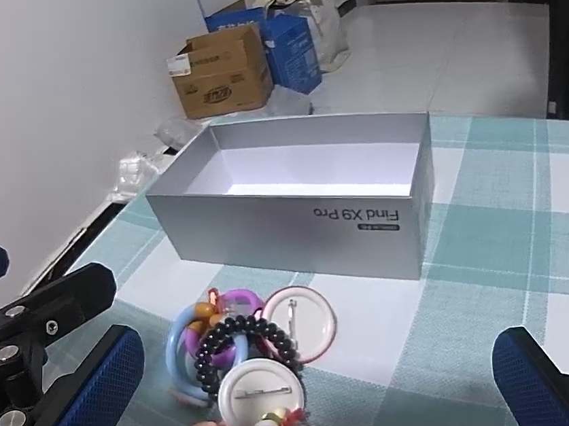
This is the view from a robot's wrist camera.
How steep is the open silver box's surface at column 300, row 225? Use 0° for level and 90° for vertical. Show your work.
Normal (right, down, forward): (-0.35, 0.64, -0.68)
Up: (-0.27, -0.75, -0.60)
Result: 89 degrees
